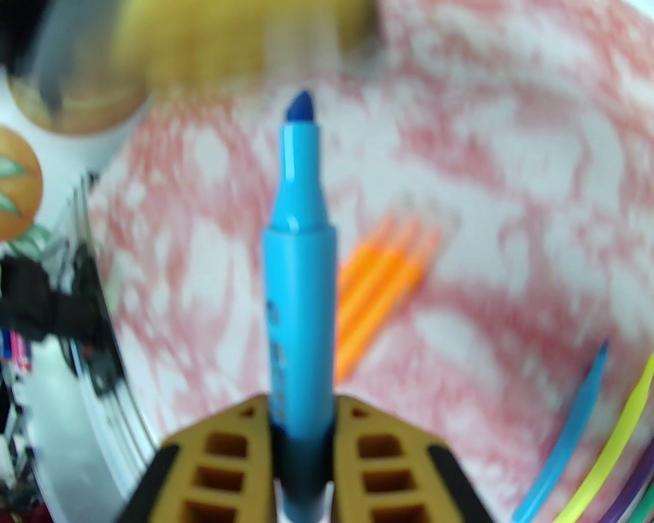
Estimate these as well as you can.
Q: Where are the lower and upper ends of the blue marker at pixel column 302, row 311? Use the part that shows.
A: column 303, row 522 and column 302, row 91
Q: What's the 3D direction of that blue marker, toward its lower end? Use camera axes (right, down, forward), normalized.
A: (-0.01, 0.99, 0.17)
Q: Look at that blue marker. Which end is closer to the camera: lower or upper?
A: upper
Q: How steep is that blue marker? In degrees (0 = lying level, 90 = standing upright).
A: 23°
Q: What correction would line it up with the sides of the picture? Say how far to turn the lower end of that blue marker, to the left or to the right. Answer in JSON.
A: {"turn": "none", "degrees": 0}
